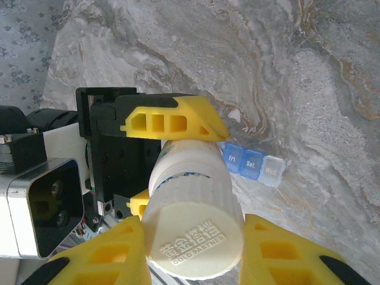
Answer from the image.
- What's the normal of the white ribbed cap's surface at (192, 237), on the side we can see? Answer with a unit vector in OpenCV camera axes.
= x=-0.12, y=0.32, z=-0.94
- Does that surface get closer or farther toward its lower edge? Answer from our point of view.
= Farther.
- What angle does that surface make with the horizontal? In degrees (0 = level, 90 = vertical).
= 28°.
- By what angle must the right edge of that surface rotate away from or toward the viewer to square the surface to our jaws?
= Turn it 7° away from the viewer.
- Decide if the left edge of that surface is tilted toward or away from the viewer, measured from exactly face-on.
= Away.
